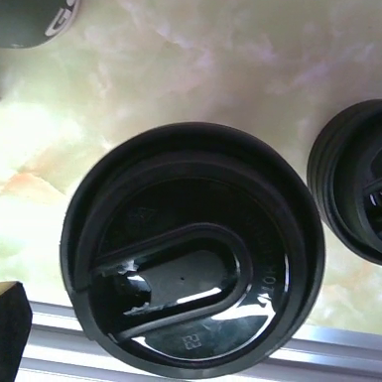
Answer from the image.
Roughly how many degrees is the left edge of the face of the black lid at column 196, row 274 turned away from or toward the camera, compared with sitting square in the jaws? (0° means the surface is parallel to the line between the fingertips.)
3 degrees toward the camera
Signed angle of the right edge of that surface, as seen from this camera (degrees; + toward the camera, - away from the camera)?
-1
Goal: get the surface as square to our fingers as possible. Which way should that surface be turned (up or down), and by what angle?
turn it 18 degrees down
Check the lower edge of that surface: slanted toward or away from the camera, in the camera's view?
away from the camera
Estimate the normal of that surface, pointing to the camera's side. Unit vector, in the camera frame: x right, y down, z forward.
[-0.01, 0.23, -0.97]
